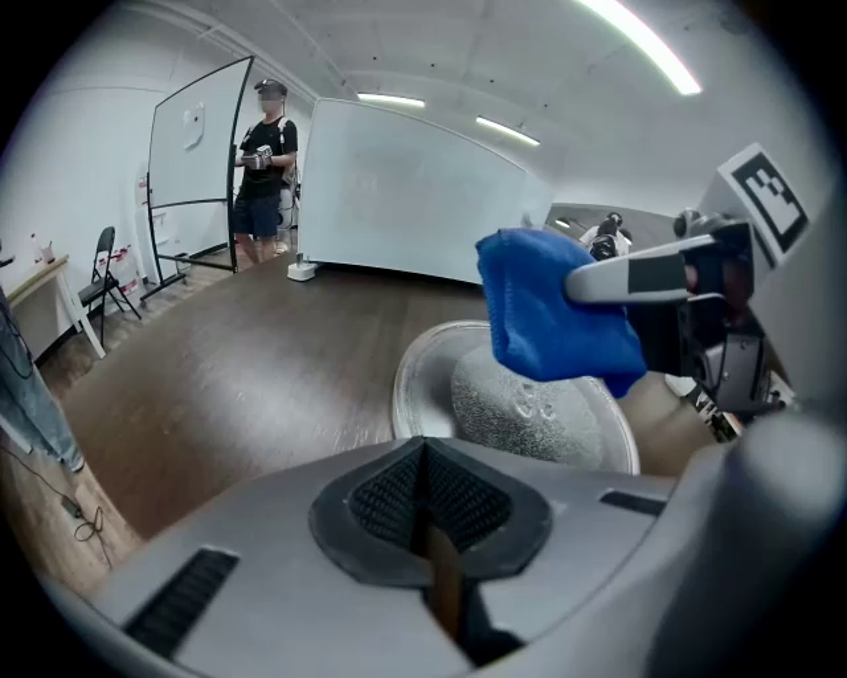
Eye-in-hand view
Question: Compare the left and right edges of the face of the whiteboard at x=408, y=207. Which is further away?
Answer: Right

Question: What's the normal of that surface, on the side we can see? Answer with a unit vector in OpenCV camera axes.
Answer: x=0.30, y=0.62, z=-0.73

